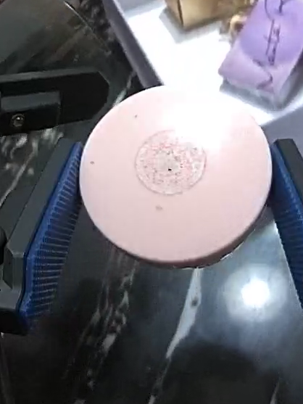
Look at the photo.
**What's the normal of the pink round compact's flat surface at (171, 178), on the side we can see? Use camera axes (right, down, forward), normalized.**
(-0.17, -0.26, -0.95)

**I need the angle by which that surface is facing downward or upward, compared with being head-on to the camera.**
Upward by 19 degrees

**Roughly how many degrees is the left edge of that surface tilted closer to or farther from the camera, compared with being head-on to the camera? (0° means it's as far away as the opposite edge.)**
Farther from the camera by 8 degrees

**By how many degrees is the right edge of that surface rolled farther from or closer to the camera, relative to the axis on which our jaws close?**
Closer to the camera by 7 degrees

